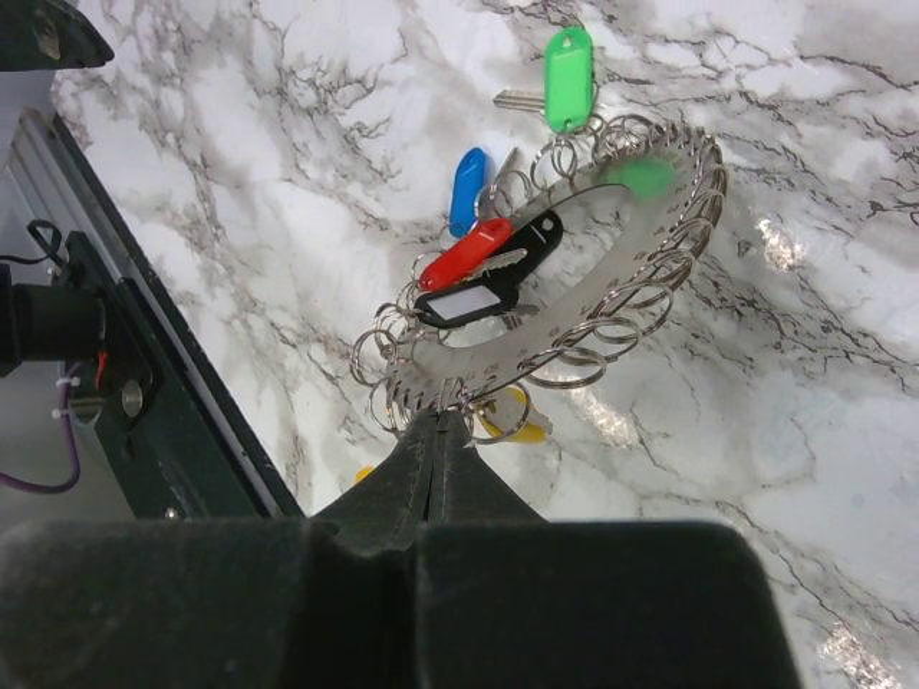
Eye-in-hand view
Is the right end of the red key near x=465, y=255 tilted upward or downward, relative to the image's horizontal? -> up
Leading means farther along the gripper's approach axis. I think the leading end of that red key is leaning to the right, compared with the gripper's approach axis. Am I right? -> yes
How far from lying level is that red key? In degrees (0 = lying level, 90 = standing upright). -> 28 deg
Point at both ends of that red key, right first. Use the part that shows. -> x=508, y=219 and x=423, y=289
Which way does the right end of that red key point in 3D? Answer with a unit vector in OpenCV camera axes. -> (0.77, -0.64, 0.06)
